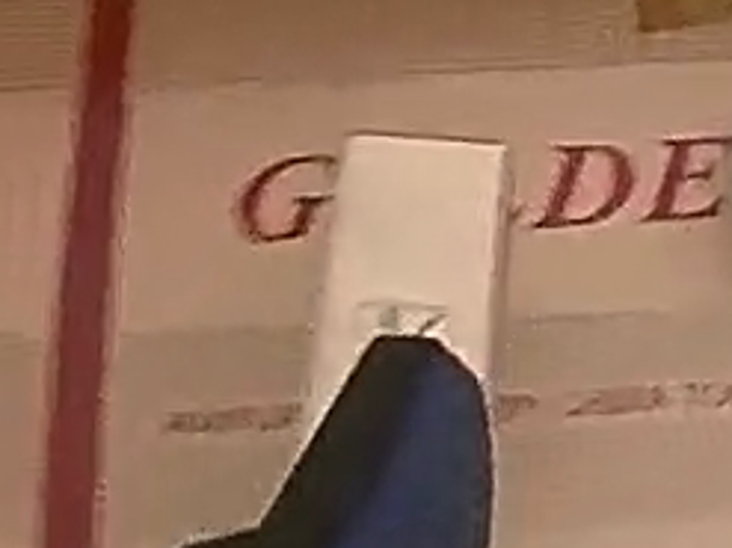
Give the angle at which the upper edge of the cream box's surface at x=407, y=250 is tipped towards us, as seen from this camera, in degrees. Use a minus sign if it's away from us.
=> -35
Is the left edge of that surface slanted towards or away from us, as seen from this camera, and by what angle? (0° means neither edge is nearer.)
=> away from us by 3°
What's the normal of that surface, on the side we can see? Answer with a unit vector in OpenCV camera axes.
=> [-0.06, -0.57, -0.82]
